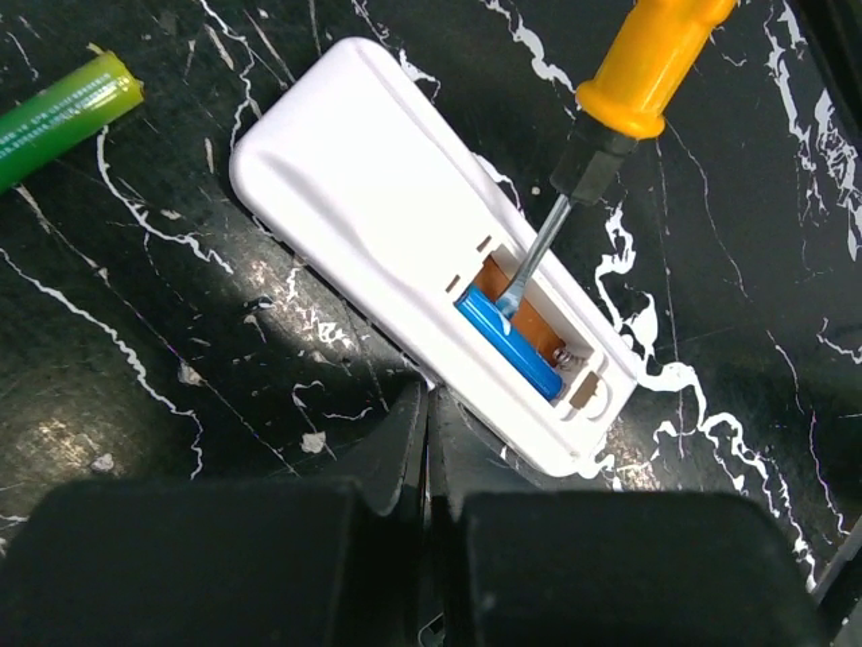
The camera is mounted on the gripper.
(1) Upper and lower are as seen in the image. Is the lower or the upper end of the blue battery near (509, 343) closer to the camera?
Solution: upper
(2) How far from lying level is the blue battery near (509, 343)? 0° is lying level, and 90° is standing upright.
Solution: 1 deg
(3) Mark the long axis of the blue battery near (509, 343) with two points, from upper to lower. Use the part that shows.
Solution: (463, 292) and (557, 395)
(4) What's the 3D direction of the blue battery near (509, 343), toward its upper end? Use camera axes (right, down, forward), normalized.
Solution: x=-0.64, y=-0.66, z=-0.39
